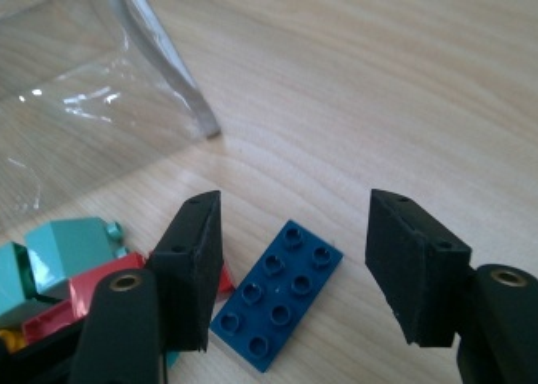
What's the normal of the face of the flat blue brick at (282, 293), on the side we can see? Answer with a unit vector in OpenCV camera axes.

(0.02, -0.40, -0.92)

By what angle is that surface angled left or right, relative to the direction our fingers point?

0°

